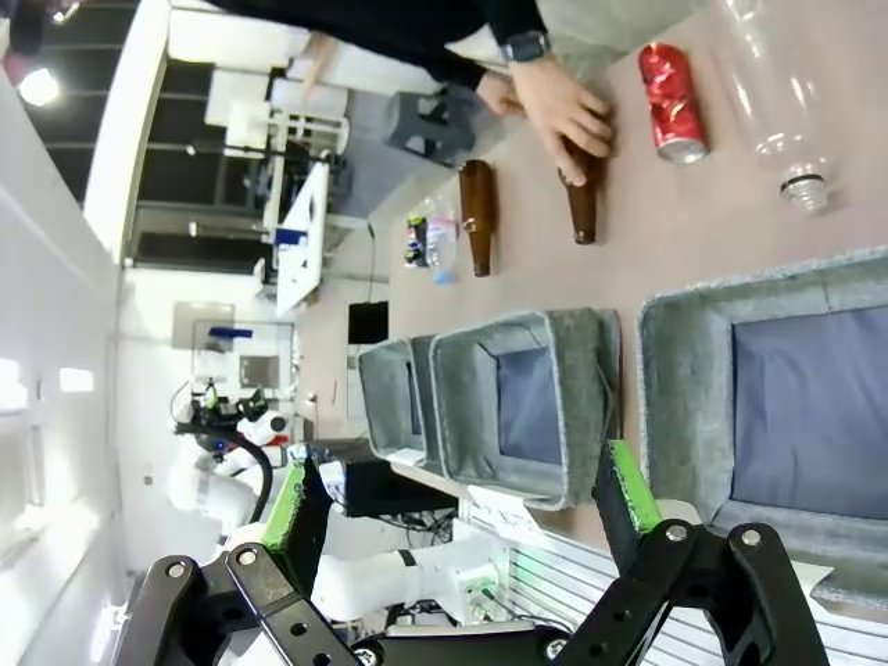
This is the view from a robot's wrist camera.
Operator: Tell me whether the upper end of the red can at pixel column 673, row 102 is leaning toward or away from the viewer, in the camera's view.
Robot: away from the viewer
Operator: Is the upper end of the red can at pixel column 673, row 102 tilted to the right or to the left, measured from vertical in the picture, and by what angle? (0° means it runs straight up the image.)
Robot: to the left by 12°
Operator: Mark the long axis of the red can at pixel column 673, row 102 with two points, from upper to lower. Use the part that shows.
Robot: column 658, row 43 and column 684, row 162
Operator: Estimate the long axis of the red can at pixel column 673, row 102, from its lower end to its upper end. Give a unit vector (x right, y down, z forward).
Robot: [-0.02, -1.00, 0.08]
